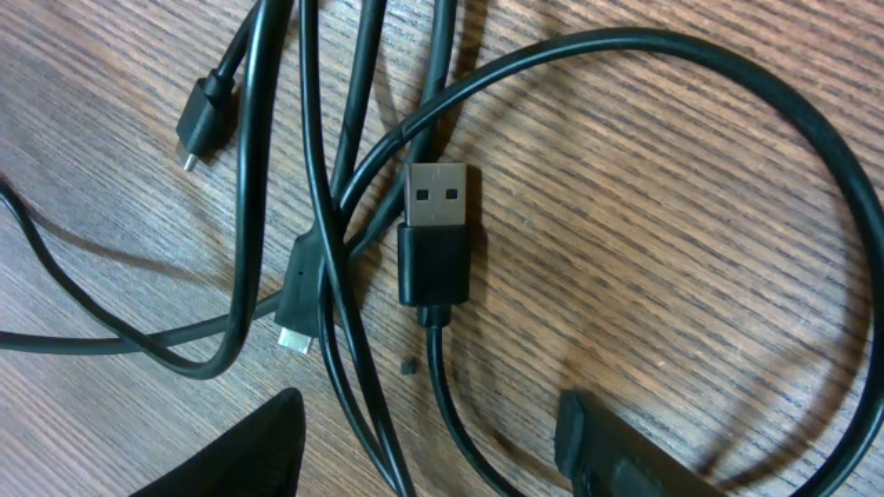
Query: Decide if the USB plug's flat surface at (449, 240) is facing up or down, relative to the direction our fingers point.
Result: up
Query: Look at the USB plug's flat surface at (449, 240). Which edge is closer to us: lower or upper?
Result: the upper edge
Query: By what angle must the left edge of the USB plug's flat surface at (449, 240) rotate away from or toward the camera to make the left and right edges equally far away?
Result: turn it away from the camera by 6°
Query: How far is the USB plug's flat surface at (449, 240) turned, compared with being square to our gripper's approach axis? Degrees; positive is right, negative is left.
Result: 5
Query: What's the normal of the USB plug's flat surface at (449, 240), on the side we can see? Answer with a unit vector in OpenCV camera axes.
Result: x=0.08, y=0.16, z=-0.98
